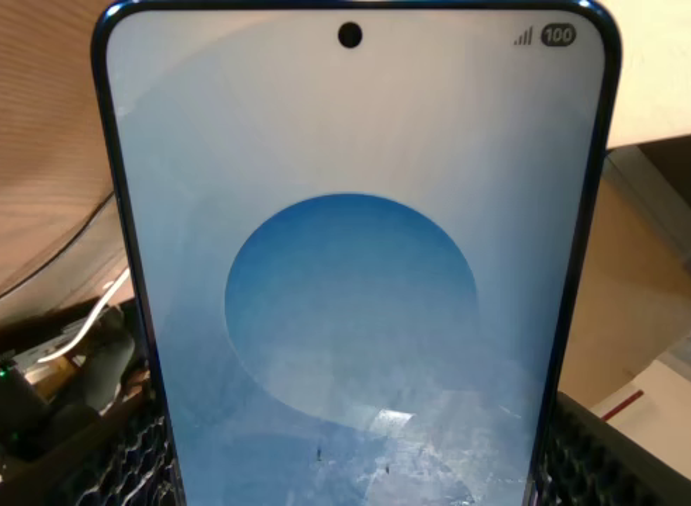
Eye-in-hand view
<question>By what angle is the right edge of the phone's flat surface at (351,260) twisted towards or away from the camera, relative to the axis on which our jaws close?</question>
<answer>towards by 1 deg</answer>
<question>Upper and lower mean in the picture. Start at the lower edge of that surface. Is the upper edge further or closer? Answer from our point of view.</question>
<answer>closer</answer>
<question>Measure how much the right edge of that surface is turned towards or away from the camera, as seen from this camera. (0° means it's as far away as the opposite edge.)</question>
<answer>towards by 1 deg</answer>
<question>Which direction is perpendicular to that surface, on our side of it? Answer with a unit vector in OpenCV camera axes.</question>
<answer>x=-0.04, y=0.34, z=-0.94</answer>
